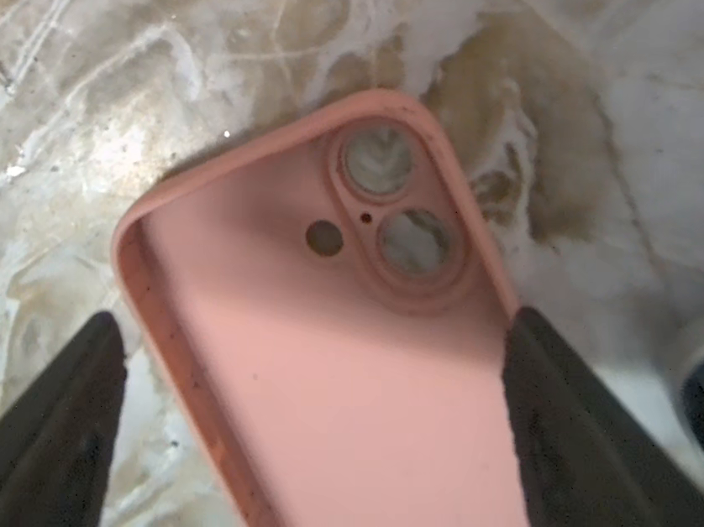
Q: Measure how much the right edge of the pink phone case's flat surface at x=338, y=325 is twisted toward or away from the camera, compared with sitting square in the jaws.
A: 11° toward the camera.
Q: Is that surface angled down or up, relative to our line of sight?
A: Down.
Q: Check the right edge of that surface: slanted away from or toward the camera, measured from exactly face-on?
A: Toward the camera.
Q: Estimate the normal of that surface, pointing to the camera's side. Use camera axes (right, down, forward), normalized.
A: x=-0.13, y=0.51, z=-0.85
